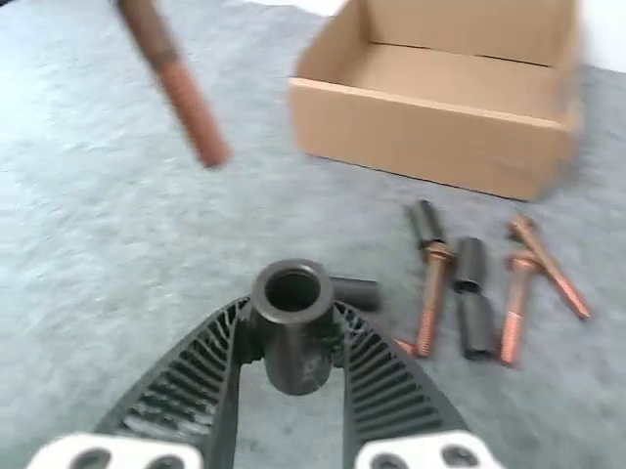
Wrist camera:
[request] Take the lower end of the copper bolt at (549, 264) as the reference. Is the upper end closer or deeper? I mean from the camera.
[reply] Deeper.
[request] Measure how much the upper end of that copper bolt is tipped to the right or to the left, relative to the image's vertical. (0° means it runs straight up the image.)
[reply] 36 deg to the left.
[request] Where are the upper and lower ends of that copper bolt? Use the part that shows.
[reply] (513, 215) and (587, 318)
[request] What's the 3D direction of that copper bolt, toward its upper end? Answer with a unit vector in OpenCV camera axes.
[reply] (-0.31, -0.79, 0.53)
